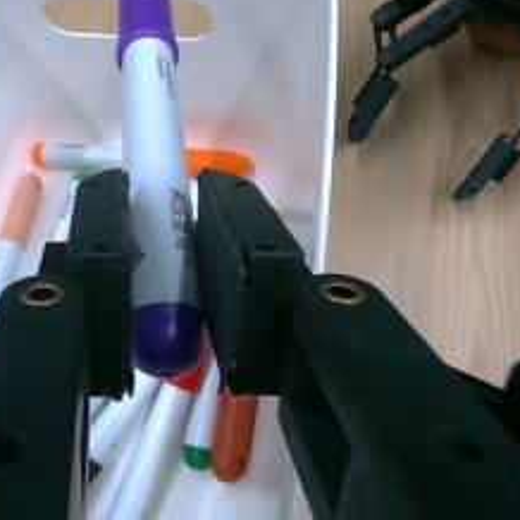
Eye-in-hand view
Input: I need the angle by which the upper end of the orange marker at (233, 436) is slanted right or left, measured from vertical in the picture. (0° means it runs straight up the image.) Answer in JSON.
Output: {"direction": "right", "degrees": 9}
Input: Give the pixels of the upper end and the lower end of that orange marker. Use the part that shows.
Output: (240, 393) and (226, 482)
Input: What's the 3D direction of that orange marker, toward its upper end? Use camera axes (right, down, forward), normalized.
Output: x=0.14, y=-0.96, z=0.25
